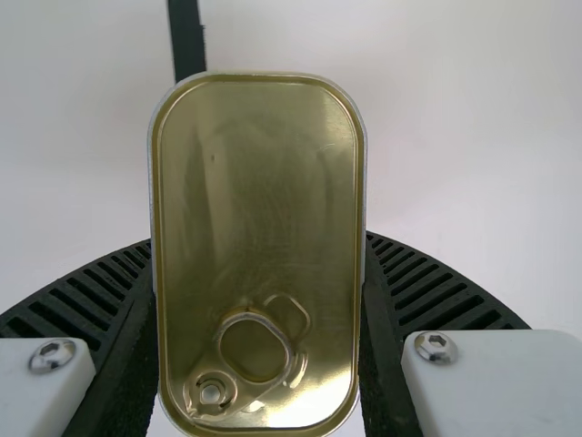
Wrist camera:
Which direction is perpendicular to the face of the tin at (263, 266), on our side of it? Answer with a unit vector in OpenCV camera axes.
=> (0.06, 0.05, -1.00)
